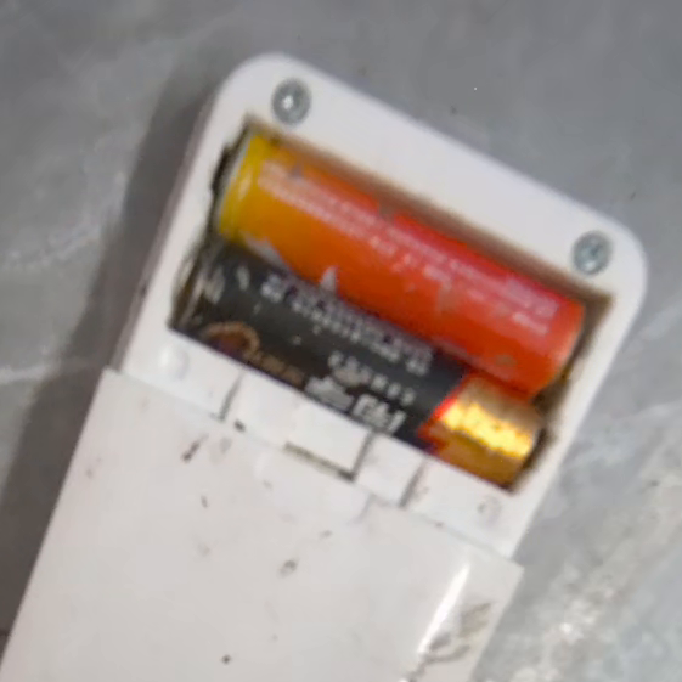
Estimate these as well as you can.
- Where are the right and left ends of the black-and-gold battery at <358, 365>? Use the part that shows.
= <531, 454> and <190, 278>
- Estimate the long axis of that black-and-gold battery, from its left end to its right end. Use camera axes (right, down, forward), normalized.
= [0.89, 0.44, 0.09]
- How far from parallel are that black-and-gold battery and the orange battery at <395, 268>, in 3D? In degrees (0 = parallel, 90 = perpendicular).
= 2 degrees
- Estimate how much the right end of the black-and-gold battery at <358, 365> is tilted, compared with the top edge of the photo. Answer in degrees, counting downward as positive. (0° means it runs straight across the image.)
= 27
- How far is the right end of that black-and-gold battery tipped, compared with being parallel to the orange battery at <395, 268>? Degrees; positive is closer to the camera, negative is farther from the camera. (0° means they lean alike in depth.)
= -2
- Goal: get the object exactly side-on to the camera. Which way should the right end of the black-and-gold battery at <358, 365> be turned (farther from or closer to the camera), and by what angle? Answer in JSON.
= {"turn": "closer", "degrees": 7}
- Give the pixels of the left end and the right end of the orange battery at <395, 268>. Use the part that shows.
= <225, 174> and <567, 363>
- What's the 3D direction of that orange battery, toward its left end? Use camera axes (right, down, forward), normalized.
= [-0.89, -0.46, -0.05]
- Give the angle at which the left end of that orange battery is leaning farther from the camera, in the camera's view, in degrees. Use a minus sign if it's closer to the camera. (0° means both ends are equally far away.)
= -4
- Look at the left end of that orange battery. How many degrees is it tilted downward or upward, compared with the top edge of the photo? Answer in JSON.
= {"direction": "up", "degrees": 29}
